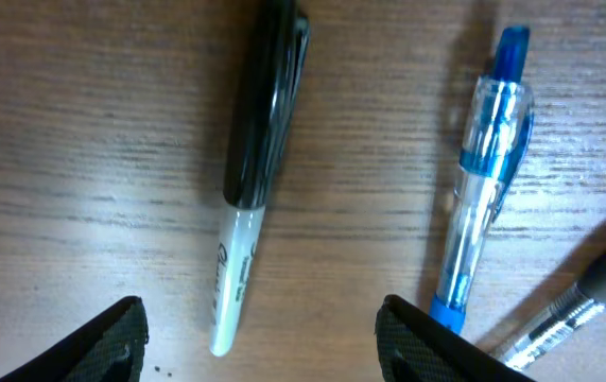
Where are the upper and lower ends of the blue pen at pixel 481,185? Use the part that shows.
525,26 and 442,327
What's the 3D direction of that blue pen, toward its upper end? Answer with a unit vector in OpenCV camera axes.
(-0.08, -0.81, -0.59)
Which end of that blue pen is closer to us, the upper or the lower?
the upper end
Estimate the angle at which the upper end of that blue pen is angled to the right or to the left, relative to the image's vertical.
15° to the right
